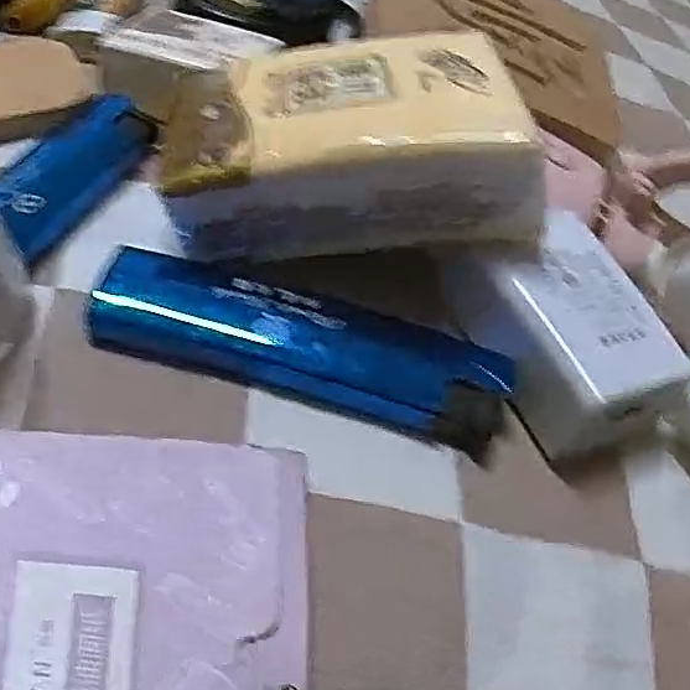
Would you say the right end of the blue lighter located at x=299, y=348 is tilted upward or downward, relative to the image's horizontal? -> Down
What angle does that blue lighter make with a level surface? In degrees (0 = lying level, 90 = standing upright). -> 0°
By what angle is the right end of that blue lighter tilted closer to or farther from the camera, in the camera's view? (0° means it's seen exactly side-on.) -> 1° farther
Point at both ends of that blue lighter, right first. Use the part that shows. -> x=506, y=420 and x=88, y=291
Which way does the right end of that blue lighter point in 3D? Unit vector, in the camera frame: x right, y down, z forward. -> [0.95, 0.30, 0.07]
